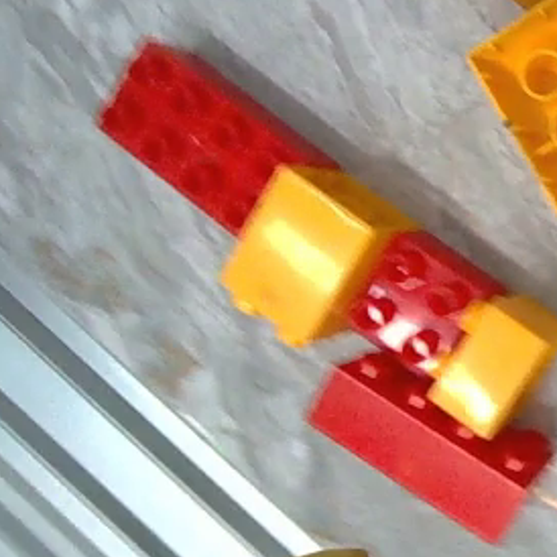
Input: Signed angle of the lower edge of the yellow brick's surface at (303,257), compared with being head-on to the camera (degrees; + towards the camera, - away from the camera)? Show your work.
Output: Normal (right, down, forward): x=-0.54, y=0.08, z=-0.84
Result: -4
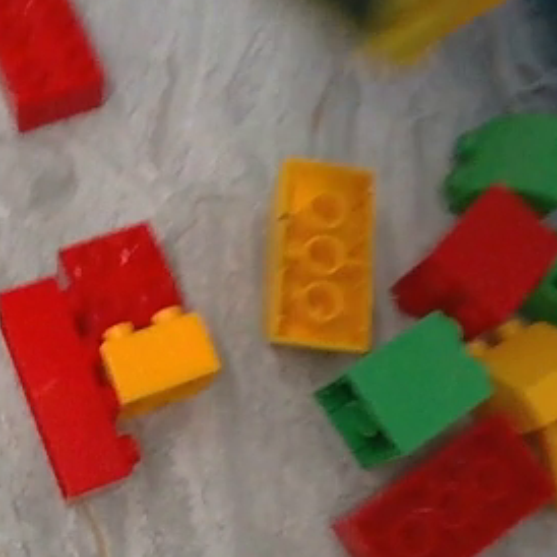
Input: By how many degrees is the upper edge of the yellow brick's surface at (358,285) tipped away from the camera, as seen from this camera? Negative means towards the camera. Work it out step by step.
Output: Normal (right, down, forward): x=0.20, y=-0.40, z=-0.90
Result: 24
